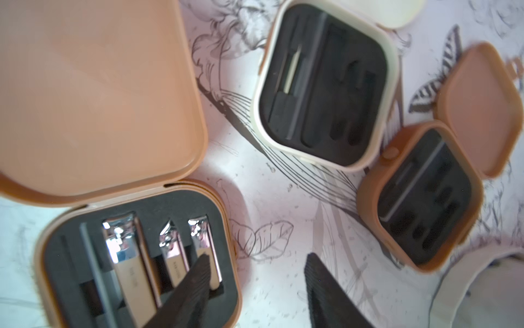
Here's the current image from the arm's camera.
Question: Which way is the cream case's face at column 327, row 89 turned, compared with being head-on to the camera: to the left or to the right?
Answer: right

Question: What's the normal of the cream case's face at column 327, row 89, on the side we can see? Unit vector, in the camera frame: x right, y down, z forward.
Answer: x=0.27, y=0.08, z=-0.96

